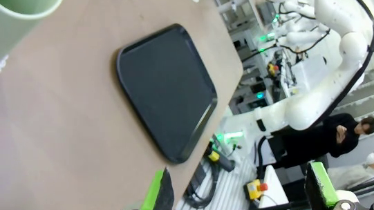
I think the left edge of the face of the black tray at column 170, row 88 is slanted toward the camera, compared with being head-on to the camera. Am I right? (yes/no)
yes
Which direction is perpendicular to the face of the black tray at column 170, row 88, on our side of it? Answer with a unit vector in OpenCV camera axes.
(0.81, -0.28, -0.52)
